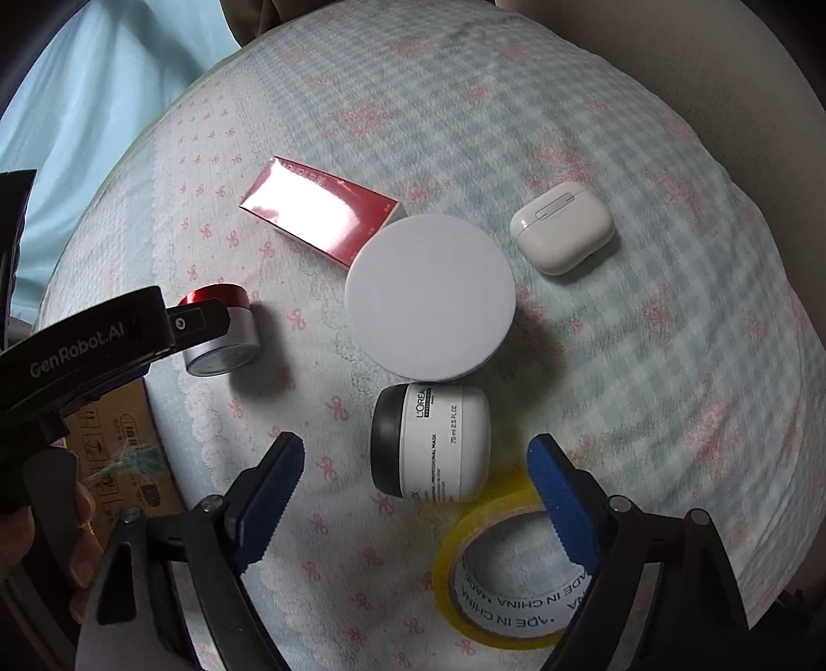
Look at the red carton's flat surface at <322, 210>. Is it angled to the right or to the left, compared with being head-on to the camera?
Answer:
left
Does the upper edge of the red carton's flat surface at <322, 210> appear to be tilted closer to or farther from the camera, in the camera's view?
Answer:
farther
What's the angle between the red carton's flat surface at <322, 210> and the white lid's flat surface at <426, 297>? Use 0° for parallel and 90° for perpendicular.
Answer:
2°
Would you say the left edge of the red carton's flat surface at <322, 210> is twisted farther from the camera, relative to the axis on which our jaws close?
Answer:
yes
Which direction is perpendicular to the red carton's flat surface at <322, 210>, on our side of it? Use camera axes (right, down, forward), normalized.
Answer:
x=-0.20, y=-0.10, z=-0.97
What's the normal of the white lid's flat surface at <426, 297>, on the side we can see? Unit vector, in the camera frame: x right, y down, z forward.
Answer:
x=-0.18, y=-0.12, z=-0.98
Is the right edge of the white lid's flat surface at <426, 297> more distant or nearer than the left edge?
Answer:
nearer
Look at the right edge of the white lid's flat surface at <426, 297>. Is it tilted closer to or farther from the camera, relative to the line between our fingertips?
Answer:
closer
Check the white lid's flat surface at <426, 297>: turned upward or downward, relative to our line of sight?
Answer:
up
